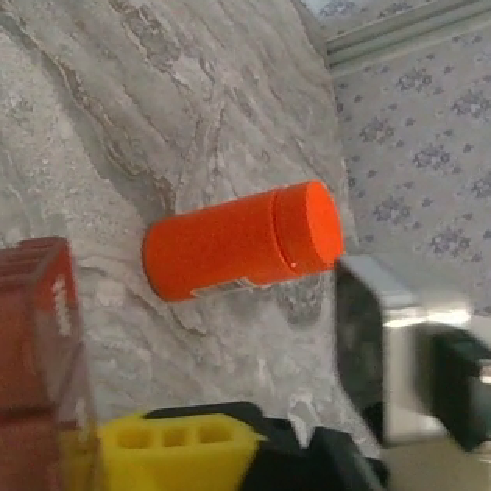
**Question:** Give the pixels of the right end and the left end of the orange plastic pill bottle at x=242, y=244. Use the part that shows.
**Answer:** x=339, y=220 and x=144, y=267

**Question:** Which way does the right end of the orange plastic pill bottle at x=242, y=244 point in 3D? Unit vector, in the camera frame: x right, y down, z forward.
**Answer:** [0.85, -0.20, -0.48]

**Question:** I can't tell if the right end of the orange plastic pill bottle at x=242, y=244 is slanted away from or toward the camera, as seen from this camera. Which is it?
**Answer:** toward

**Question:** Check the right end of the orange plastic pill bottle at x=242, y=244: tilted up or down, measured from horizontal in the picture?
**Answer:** up

